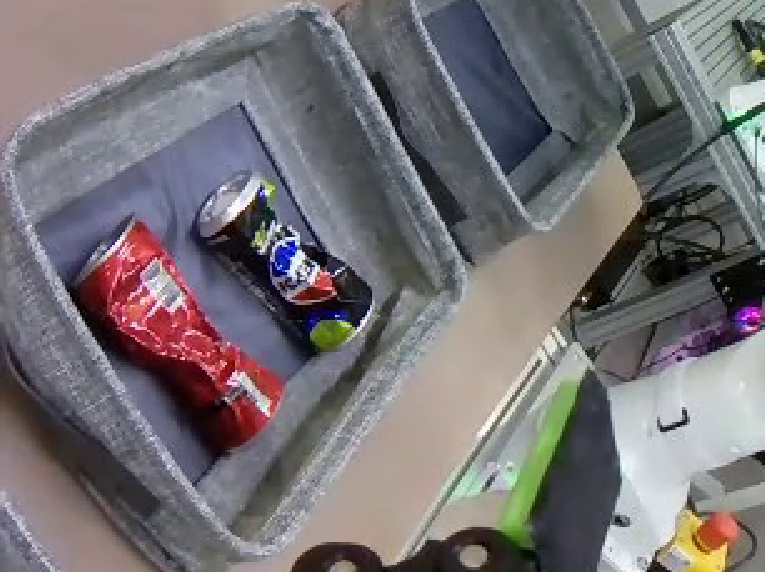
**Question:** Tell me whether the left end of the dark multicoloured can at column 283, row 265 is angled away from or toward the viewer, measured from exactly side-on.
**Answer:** Toward.

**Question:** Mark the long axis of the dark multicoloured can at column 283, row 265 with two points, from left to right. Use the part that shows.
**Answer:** column 212, row 195 and column 357, row 333

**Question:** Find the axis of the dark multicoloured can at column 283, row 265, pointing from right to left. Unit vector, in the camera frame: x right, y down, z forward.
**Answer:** (-0.68, -0.62, -0.39)

